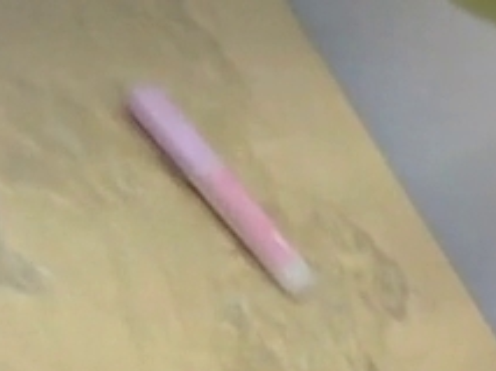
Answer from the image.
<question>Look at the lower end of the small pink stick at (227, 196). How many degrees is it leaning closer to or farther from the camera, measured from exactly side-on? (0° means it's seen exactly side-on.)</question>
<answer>Farther by 2 degrees.</answer>
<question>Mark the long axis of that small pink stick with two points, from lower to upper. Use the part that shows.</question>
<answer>(307, 288) and (133, 88)</answer>
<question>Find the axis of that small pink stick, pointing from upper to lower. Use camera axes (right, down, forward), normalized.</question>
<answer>x=0.61, y=0.79, z=0.04</answer>
